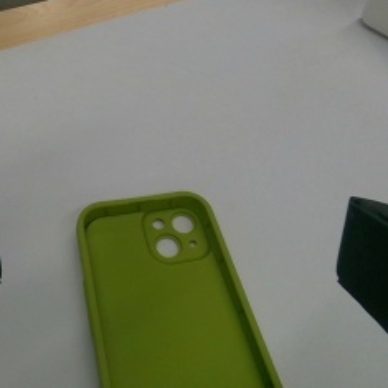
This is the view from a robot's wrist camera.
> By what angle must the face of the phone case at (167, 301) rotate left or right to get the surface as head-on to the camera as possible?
Turn it left by 11 deg.
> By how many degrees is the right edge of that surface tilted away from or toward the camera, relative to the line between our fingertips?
Away from the camera by 5 deg.
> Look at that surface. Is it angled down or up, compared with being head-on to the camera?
Up.
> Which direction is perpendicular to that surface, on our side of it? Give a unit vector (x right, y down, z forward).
x=0.23, y=-0.58, z=-0.78
